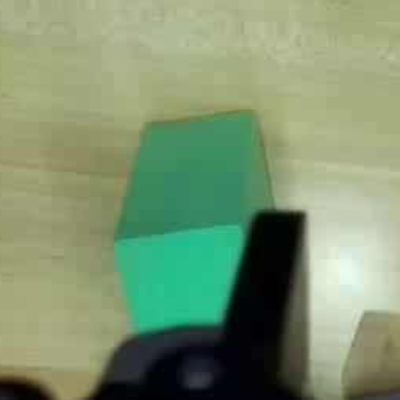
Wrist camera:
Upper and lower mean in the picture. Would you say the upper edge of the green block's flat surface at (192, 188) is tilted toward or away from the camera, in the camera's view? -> away
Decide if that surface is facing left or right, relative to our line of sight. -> left
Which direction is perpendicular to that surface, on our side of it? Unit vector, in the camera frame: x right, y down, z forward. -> (-0.23, -0.88, -0.43)
